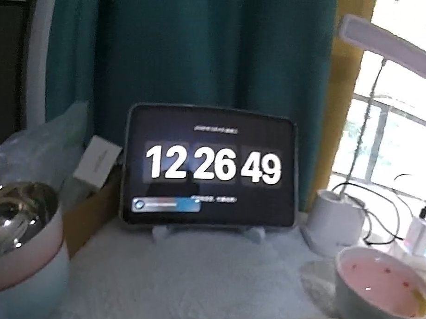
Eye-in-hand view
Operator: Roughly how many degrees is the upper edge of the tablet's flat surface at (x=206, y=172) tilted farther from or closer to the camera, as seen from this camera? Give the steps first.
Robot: Normal (right, down, forward): (0.18, -0.27, -0.95)
Result: farther by 13°
